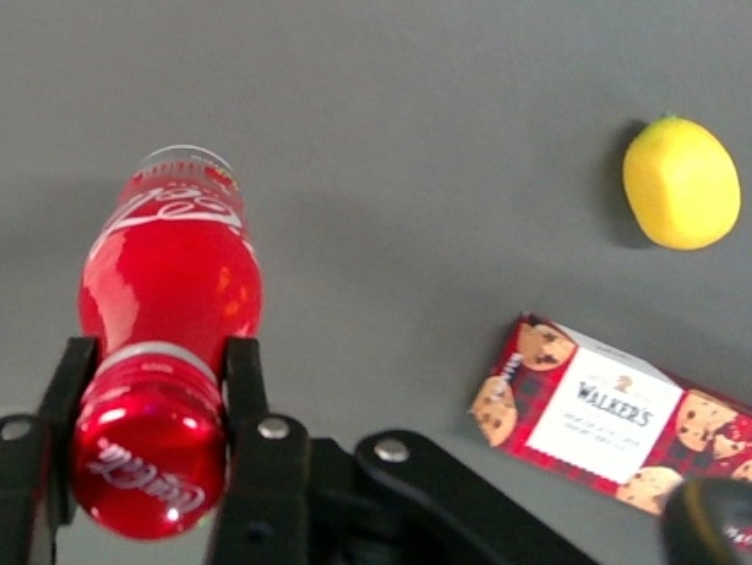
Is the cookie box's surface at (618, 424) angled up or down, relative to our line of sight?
Down
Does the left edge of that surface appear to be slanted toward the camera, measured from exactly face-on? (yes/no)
Yes
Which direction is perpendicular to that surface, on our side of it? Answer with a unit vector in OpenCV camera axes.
(0.24, 0.33, -0.91)
